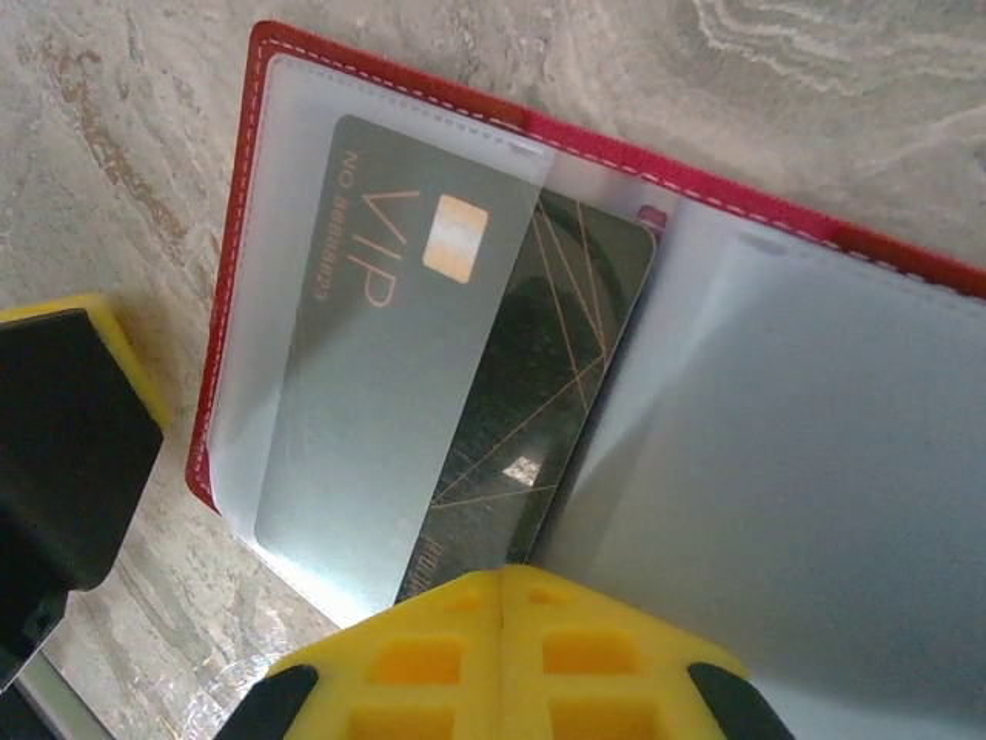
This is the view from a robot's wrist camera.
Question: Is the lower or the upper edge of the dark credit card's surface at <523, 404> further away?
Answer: The lower edge

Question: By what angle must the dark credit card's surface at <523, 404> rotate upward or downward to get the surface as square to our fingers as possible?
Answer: Turn it 15° downward

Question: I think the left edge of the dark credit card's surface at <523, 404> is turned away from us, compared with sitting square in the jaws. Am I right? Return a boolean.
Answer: True

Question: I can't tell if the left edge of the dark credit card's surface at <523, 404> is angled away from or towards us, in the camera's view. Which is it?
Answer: Away from us

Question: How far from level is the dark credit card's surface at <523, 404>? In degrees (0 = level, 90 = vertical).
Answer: 3°

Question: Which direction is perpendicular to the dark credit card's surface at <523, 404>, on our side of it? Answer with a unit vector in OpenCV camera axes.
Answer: [-0.48, 0.16, -0.86]

